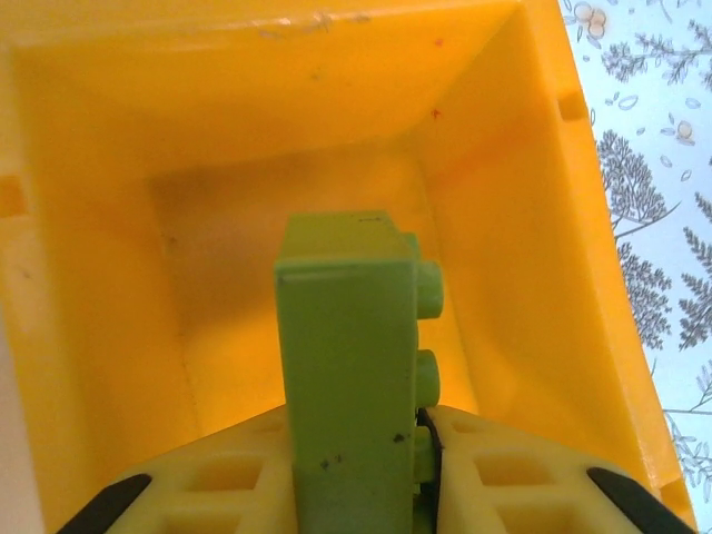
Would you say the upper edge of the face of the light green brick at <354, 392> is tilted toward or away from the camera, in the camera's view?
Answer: Toward.
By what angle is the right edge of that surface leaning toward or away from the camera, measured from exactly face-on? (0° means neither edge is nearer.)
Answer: 7° away.
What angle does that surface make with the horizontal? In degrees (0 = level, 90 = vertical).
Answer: 22°.
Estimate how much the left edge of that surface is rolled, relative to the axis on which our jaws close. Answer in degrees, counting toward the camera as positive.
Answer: 7
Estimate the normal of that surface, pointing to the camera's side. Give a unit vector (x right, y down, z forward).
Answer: (0.11, 0.29, -0.95)
